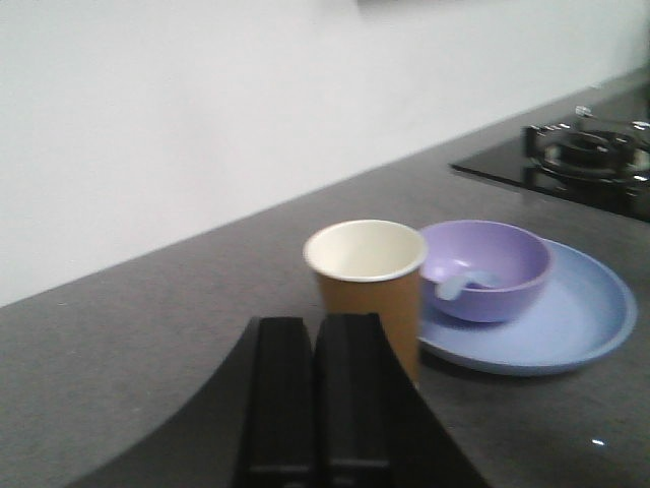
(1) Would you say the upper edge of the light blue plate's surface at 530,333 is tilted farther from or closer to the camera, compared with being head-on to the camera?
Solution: farther
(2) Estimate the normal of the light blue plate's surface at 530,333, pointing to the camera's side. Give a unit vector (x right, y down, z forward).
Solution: (-0.07, -0.89, -0.46)
